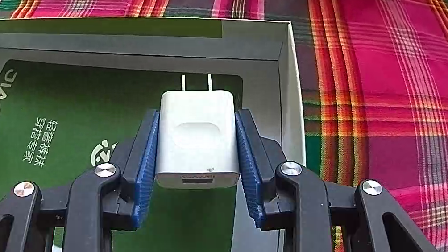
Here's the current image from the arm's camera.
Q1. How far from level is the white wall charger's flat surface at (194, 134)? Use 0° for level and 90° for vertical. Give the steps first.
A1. Normal (right, down, forward): (0.03, -0.40, -0.92)
Up: (0.01, -0.40, -0.92)
Result: 1 degree.

